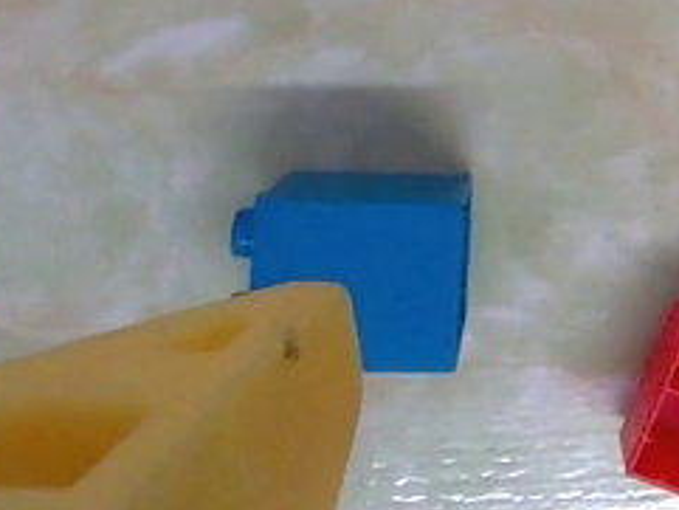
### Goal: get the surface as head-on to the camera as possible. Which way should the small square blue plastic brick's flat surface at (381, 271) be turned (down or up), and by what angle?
Turn it up by 13°.

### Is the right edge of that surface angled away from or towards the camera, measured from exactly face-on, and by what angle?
Towards by 7°.

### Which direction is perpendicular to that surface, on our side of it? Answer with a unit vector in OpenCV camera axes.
x=-0.16, y=0.22, z=-0.96

